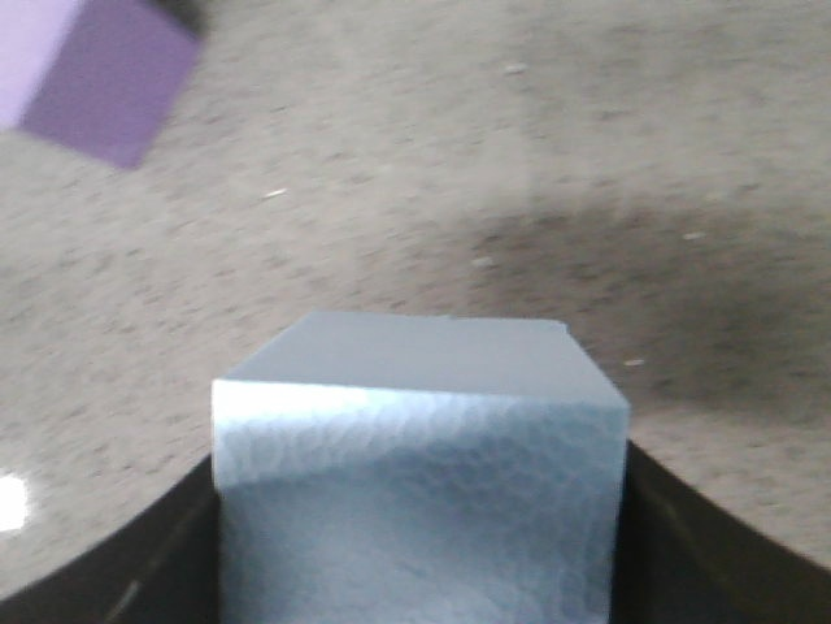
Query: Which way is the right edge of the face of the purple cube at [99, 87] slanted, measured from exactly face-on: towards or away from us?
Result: away
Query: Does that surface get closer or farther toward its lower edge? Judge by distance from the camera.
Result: farther
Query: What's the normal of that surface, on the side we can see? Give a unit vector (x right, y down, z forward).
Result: x=0.82, y=0.54, z=-0.17
